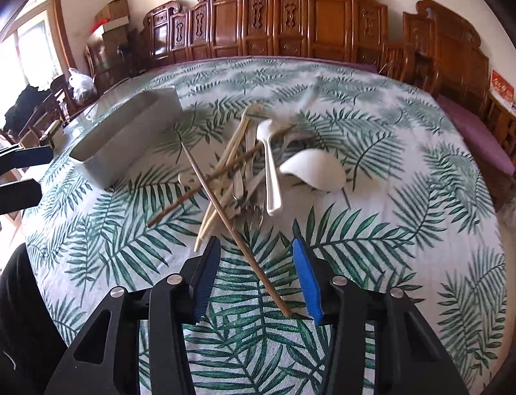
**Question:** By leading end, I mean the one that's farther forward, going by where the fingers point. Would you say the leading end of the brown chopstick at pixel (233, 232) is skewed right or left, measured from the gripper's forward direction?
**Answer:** Left

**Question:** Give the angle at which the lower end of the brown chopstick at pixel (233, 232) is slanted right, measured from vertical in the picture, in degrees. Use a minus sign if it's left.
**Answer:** 32

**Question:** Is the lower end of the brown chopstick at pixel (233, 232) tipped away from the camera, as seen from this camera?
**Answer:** No

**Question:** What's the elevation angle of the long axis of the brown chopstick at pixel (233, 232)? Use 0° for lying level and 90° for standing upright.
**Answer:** 2 degrees

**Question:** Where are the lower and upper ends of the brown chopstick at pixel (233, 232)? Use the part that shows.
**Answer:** (290, 316) and (182, 143)

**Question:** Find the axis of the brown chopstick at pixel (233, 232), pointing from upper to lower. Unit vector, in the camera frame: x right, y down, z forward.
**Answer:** (0.53, 0.66, -0.54)

